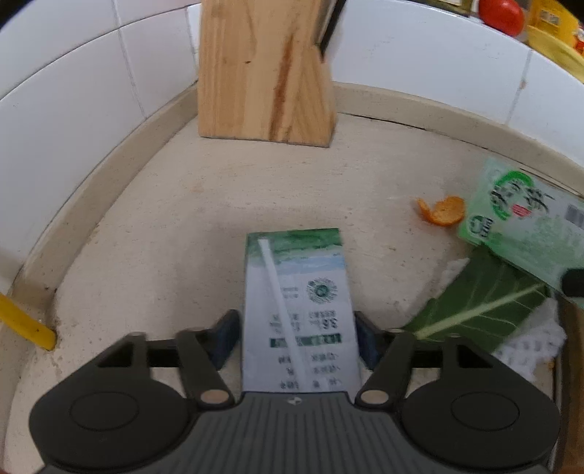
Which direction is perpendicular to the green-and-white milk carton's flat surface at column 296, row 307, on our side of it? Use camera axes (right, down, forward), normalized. (-0.05, -0.61, -0.79)
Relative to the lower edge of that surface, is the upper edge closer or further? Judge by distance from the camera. further
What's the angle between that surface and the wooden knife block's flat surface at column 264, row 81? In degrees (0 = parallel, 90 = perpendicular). 89°
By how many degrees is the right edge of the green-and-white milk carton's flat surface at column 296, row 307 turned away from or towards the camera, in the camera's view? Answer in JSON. {"direction": "towards", "degrees": 2}
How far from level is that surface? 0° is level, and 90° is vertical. 1°
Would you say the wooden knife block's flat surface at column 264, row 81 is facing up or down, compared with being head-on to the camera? down
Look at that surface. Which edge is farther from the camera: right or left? left
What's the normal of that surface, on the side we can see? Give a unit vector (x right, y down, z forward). (-0.24, 0.77, -0.60)
